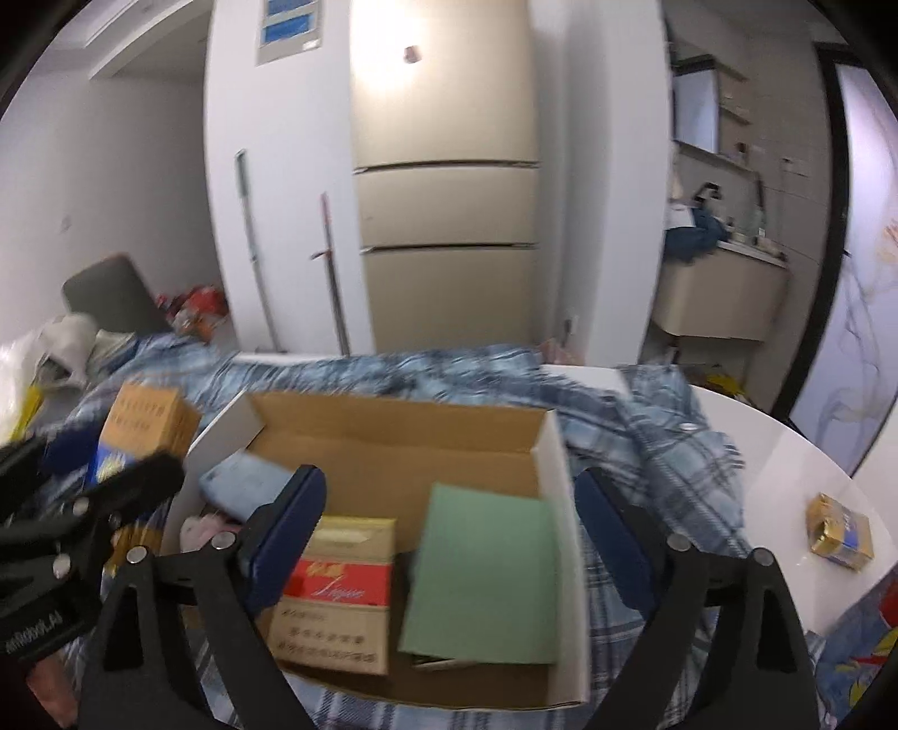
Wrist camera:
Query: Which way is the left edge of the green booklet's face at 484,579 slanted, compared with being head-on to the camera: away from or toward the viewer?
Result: Toward the viewer
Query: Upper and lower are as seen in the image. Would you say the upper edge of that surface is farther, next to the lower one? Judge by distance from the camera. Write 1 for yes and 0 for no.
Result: 1
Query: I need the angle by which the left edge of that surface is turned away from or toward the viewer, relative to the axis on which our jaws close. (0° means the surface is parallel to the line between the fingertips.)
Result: Toward the viewer by 11°
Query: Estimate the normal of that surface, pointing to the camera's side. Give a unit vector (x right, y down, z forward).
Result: [0.20, -0.80, -0.56]
